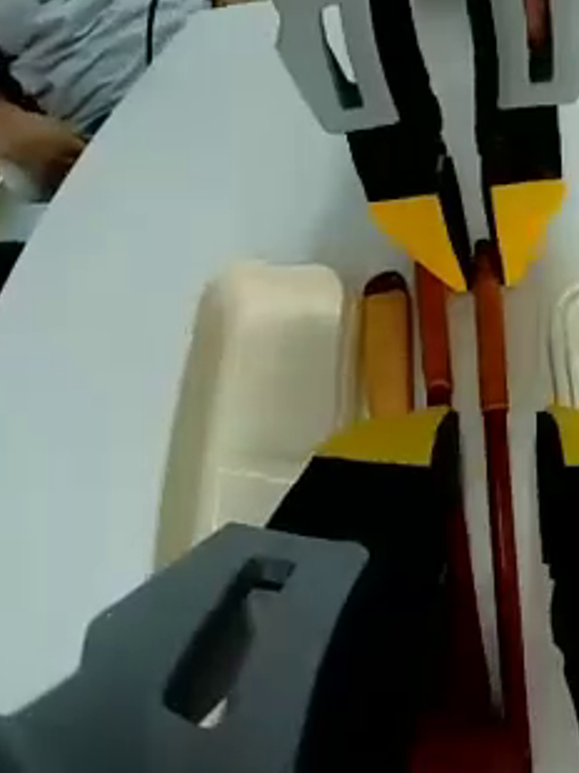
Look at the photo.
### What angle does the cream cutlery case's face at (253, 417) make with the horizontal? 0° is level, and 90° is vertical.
1°.

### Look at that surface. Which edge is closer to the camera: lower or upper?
Lower.

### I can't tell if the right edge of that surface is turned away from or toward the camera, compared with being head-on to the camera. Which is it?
Toward.

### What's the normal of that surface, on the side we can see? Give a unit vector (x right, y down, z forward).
(-0.37, -0.38, -0.84)

